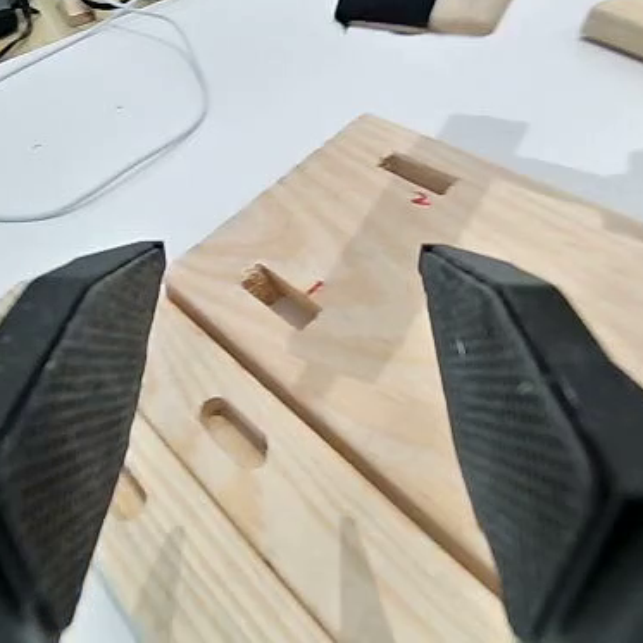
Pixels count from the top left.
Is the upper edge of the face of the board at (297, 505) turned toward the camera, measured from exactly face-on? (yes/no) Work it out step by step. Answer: Normal (right, down, forward): (-0.13, -0.50, -0.86)
Result: No.
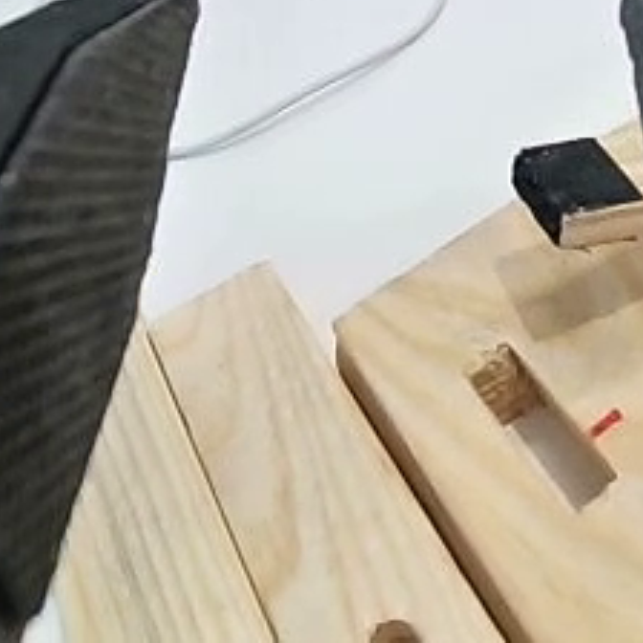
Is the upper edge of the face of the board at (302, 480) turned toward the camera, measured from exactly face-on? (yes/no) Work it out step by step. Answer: Normal (right, down, forward): (-0.27, -0.52, -0.81)
Result: No.
